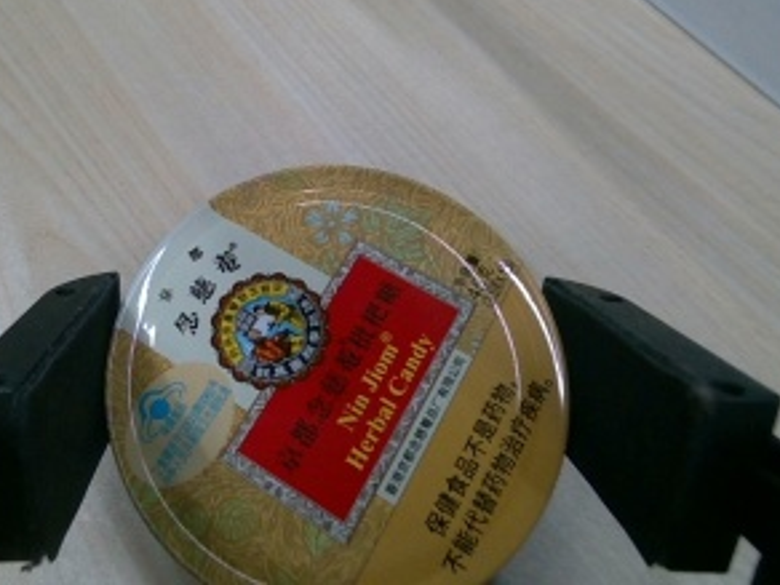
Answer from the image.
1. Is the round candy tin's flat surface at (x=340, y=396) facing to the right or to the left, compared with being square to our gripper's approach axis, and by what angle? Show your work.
Normal (right, down, forward): x=0.18, y=-0.19, z=-0.96
Fingers: x=-0.20, y=-0.35, z=0.91
Result: to the left by 2 degrees
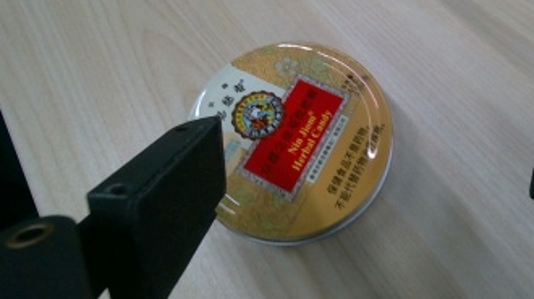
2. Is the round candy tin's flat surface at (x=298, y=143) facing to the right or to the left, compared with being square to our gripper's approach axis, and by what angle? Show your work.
Normal (right, down, forward): x=-0.24, y=-0.32, z=-0.92
Fingers: x=0.19, y=-0.42, z=0.89
Result: to the left by 4 degrees
